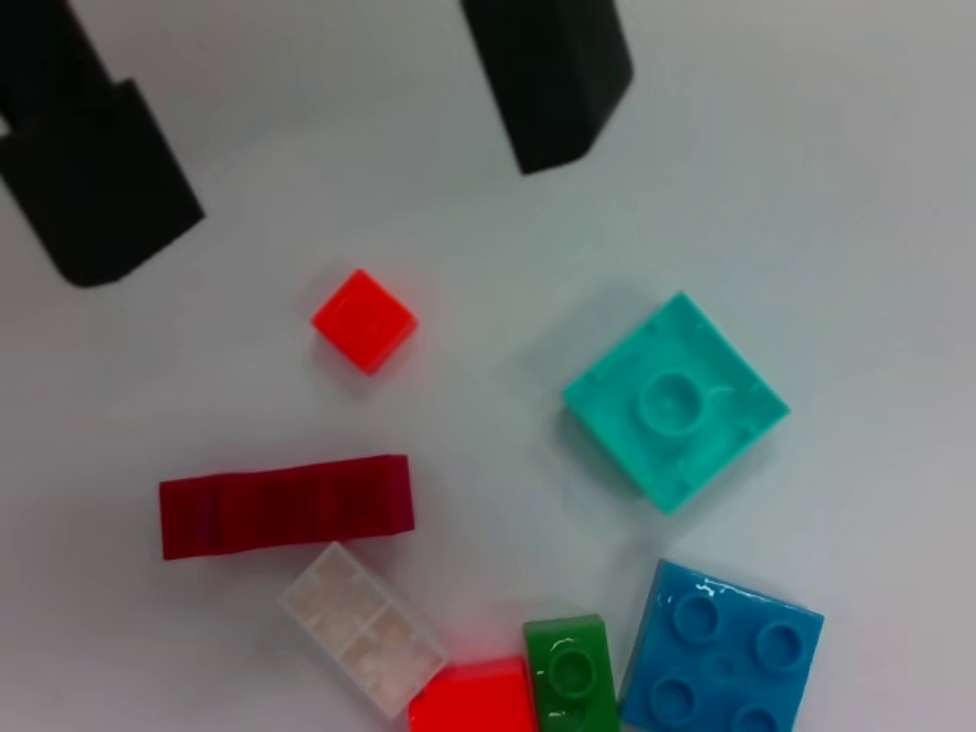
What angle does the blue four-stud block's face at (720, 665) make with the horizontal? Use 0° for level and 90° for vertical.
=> 3°
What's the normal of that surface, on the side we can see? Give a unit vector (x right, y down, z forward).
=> x=-0.09, y=-0.13, z=-0.99
